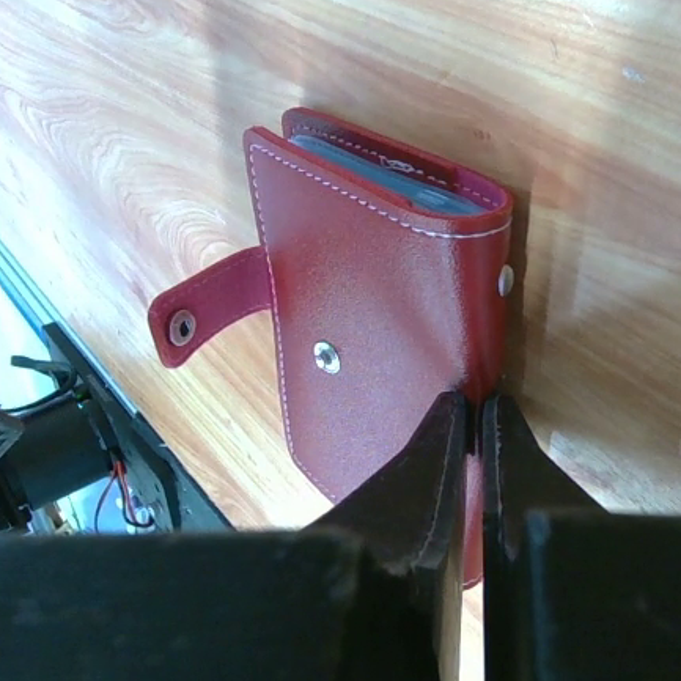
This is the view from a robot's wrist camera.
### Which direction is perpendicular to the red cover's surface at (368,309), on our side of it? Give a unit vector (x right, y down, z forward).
[-0.78, 0.40, -0.48]

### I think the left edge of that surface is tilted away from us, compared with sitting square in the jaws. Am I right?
Yes.

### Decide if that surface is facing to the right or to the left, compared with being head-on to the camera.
Left.

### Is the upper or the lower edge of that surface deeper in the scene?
Lower.

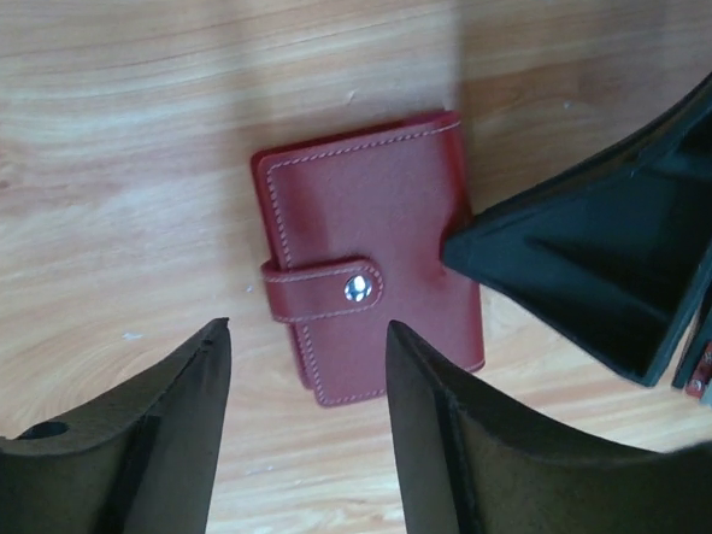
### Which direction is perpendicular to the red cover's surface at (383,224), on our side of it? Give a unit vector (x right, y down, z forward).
[0.19, 0.32, -0.93]

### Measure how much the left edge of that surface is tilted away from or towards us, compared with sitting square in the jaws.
6 degrees towards.

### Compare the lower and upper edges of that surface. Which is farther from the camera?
Lower.

